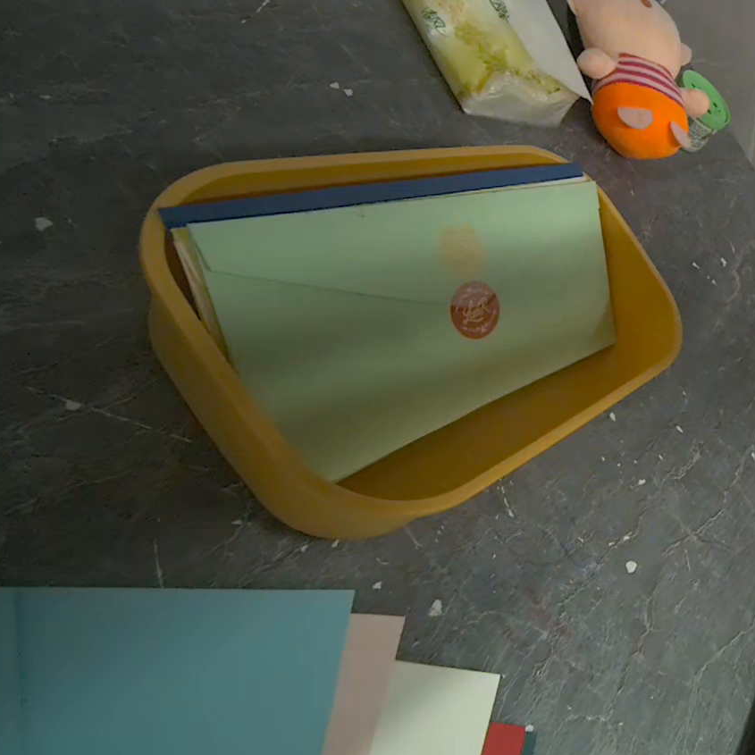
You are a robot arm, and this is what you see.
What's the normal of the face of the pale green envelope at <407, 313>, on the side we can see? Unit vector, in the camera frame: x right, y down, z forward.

x=0.54, y=0.08, z=-0.84

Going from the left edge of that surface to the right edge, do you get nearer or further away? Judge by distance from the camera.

Further away.

